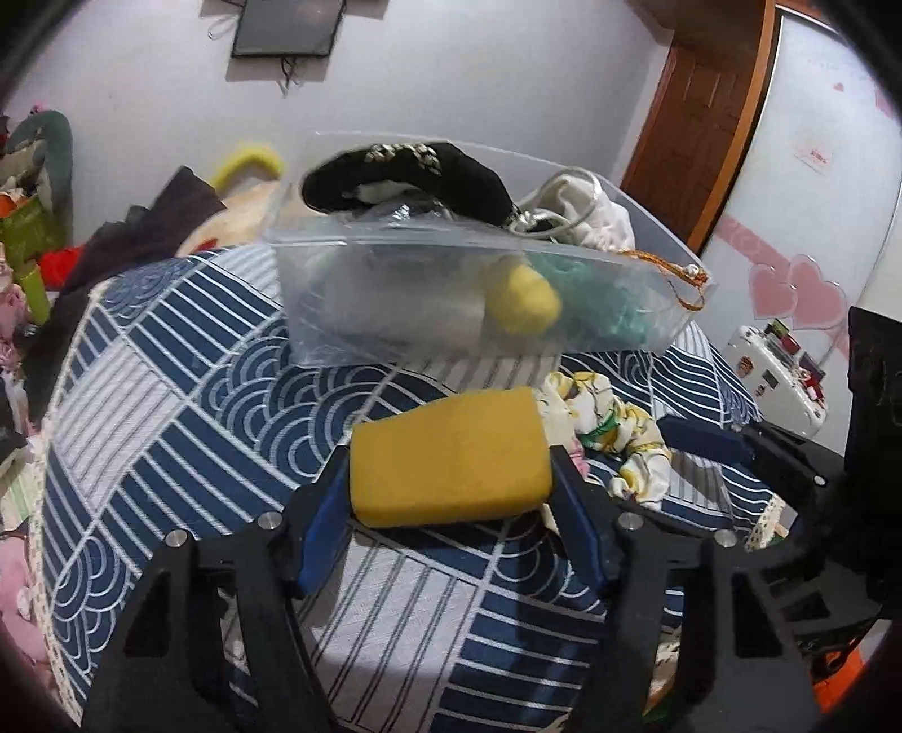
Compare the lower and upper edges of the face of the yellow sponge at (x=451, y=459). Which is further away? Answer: upper
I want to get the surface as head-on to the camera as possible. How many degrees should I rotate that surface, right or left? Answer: 0 degrees
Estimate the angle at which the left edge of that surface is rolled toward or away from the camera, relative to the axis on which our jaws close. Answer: 0 degrees
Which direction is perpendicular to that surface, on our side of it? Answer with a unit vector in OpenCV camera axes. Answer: x=0.01, y=-0.52, z=-0.85
